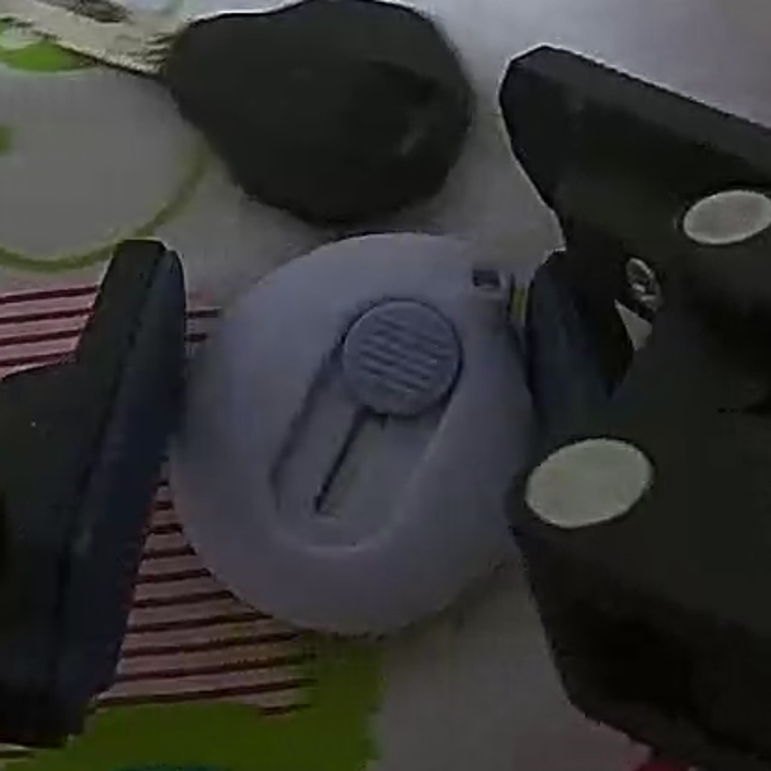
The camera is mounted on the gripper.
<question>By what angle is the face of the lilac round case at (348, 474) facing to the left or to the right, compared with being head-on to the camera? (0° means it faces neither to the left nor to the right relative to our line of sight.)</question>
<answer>5 deg left</answer>
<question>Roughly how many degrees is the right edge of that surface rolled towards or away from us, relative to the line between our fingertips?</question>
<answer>6 deg towards</answer>
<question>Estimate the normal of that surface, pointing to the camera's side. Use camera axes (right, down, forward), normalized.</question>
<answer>(-0.05, -0.12, -0.99)</answer>
